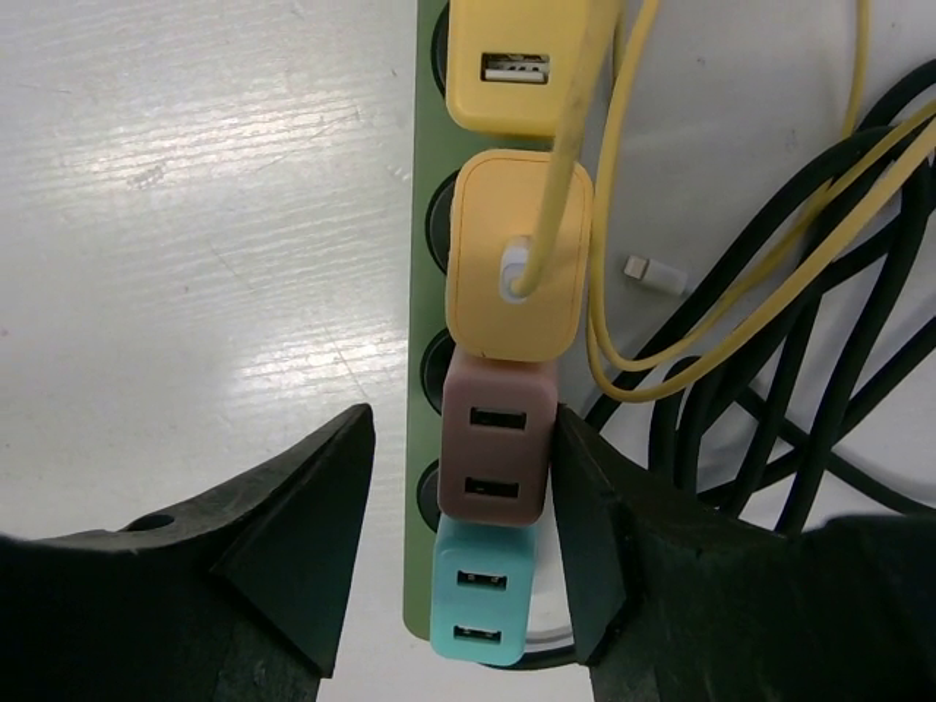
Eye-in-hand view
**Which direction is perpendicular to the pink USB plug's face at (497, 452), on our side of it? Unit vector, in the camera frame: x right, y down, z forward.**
x=-0.11, y=0.28, z=-0.95

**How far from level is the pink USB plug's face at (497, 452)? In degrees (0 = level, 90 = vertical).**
6°

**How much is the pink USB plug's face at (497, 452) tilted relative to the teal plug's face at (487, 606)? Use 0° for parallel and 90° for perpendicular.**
1°

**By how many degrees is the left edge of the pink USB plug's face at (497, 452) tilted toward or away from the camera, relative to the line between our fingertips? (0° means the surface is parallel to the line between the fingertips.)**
4° away from the camera

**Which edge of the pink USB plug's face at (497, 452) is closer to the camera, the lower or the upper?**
The upper edge

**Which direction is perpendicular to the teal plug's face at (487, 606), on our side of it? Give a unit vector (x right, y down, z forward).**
x=-0.11, y=0.29, z=-0.95

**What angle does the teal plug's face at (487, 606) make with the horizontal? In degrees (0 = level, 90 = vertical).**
6°

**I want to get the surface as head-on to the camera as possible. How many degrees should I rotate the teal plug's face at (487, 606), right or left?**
Turn it 6° right

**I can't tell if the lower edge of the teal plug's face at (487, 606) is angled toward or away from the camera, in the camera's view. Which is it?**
Away from the camera

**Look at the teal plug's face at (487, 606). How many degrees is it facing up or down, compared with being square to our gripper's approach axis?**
33° up

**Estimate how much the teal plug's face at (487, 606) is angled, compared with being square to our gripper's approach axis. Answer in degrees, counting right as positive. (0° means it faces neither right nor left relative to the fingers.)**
-5

